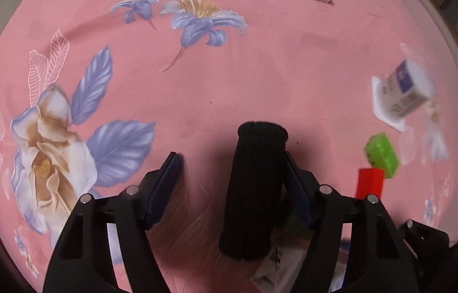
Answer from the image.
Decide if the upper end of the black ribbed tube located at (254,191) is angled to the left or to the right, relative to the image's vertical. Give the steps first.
Ends: upper (264,121); lower (240,260)
Result: Right.
